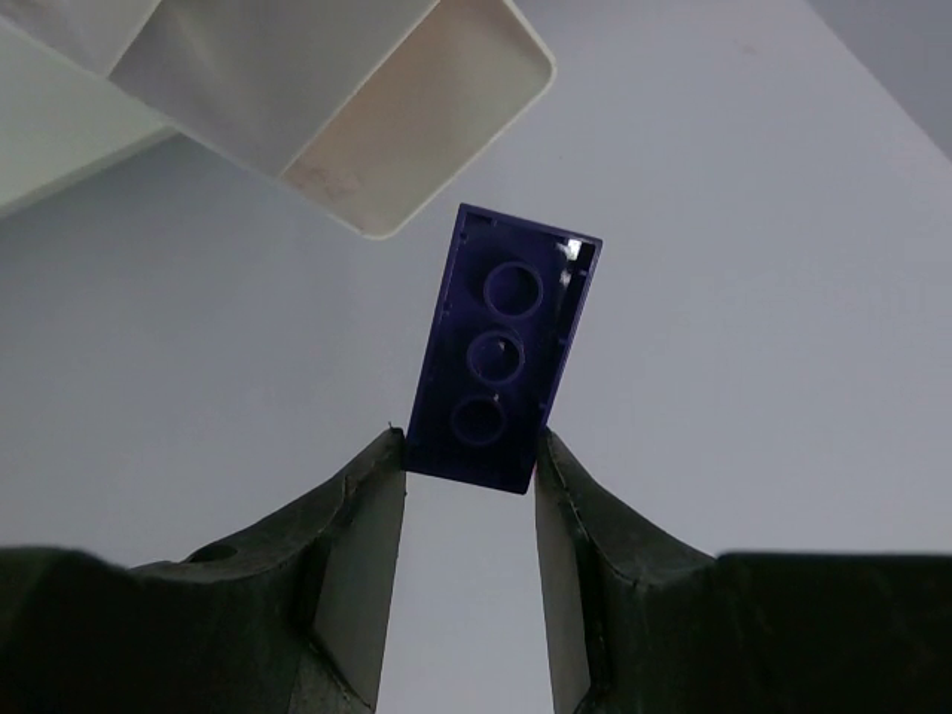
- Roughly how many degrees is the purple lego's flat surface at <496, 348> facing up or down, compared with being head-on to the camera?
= 14° down
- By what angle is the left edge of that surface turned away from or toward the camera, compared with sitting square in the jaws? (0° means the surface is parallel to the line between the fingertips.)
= 0°
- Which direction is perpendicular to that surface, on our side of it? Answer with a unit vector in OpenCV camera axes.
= (-0.03, 0.26, -0.97)
